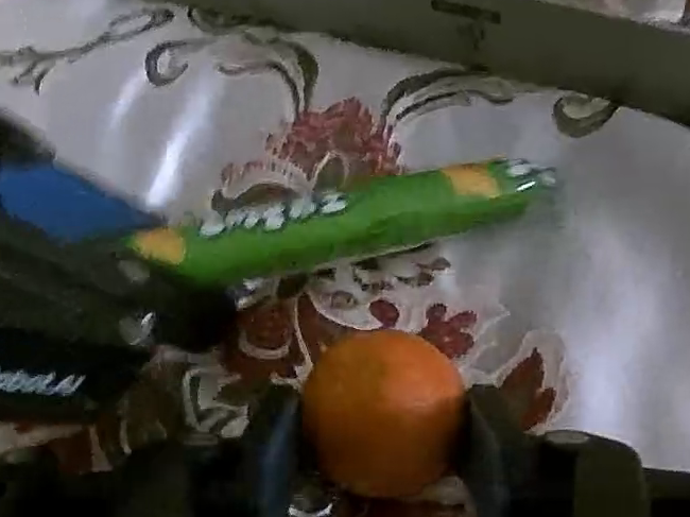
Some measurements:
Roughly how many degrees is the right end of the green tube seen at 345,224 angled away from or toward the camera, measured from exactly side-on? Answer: Away from the camera by 17°
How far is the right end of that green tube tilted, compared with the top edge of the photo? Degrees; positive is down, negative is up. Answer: -12
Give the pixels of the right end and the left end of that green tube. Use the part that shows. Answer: 555,178 and 135,269
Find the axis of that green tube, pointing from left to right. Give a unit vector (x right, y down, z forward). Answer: [0.94, -0.22, 0.27]
